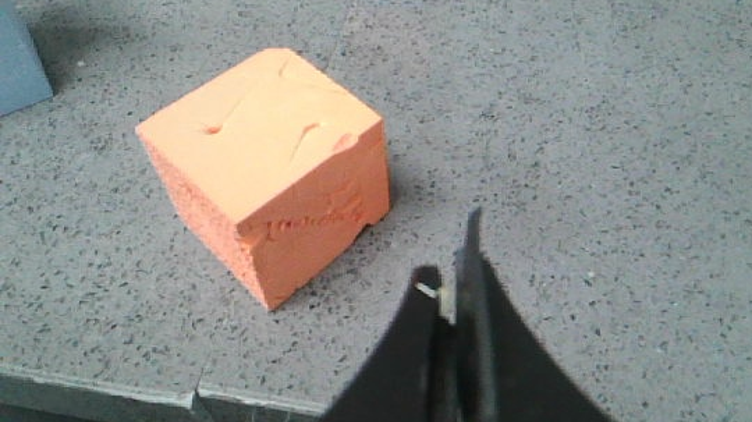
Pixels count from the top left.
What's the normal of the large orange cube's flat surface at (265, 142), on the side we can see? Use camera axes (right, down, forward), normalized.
[-0.06, -0.56, -0.82]
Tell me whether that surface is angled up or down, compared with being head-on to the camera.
Up.
